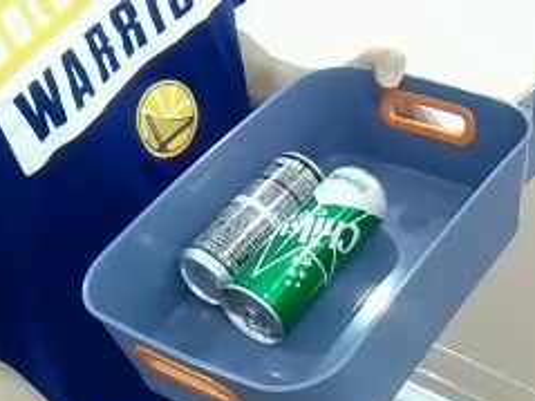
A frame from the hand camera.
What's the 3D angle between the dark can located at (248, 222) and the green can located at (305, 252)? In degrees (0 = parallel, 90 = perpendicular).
2 degrees
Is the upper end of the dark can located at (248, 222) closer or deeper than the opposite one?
Deeper
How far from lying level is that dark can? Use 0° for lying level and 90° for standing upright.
4 degrees
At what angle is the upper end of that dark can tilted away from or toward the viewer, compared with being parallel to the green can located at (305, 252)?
Toward by 1 degree
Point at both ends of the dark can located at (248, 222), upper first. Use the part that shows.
(310, 160) and (188, 287)
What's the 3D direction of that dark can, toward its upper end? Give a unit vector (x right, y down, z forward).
x=0.62, y=-0.64, z=0.45
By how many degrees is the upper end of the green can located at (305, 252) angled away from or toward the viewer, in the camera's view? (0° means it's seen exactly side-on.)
Away by 28 degrees
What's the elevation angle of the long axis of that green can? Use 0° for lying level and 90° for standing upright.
3 degrees
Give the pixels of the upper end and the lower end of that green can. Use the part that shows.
(373, 177) and (240, 329)
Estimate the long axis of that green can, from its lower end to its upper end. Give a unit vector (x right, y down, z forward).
x=0.60, y=-0.64, z=0.48
